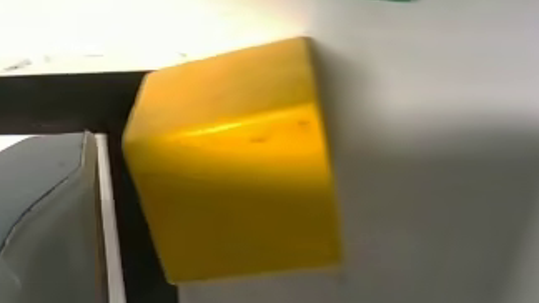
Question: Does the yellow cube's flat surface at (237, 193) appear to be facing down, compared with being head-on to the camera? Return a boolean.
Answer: true

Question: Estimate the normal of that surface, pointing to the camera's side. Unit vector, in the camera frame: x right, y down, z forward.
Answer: [0.02, 0.48, -0.88]

